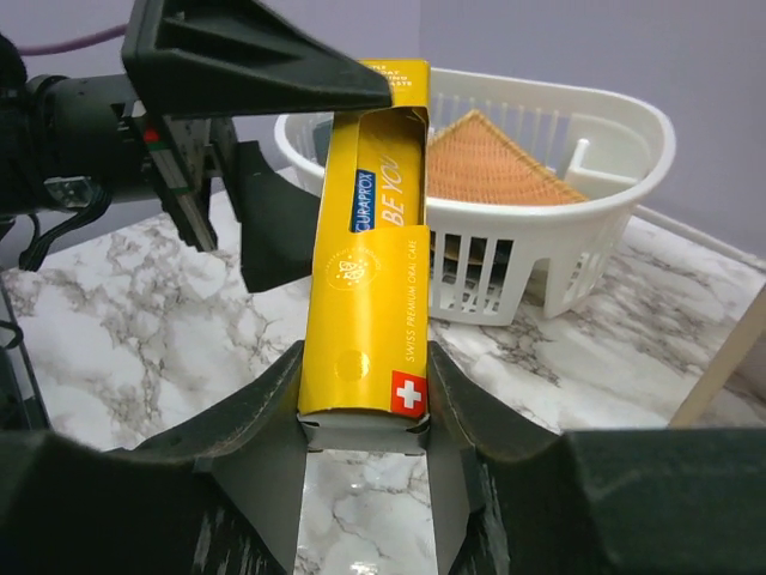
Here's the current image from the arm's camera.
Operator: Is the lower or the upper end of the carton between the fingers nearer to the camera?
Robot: The lower end.
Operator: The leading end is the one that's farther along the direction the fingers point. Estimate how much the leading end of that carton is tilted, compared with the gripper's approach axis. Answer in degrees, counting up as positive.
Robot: 5
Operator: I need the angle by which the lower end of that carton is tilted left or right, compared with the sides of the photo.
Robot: 5° left.
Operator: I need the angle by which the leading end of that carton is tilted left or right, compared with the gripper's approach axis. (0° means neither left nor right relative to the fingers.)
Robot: 3° right.
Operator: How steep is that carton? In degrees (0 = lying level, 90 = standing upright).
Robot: 13°.
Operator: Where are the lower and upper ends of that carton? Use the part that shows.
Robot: (355, 451) and (388, 57)
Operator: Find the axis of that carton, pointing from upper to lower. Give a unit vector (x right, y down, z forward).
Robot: (-0.05, 0.81, -0.59)
